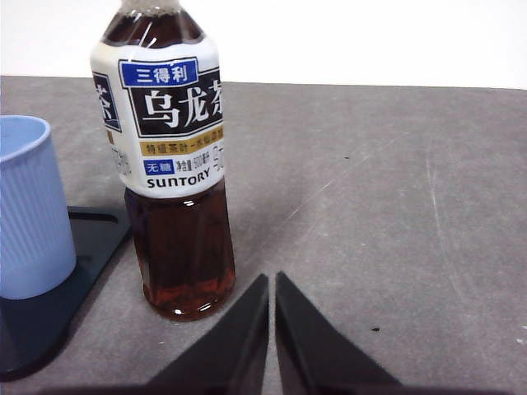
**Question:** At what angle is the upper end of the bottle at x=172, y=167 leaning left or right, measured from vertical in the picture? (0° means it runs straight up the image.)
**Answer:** 7 degrees left

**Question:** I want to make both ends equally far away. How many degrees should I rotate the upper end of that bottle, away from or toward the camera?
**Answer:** turn it 33 degrees away from the camera

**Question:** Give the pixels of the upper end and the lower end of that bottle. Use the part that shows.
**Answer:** x=150, y=0 and x=192, y=319

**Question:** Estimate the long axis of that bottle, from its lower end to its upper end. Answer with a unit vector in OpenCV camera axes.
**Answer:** x=0.02, y=-0.84, z=-0.54

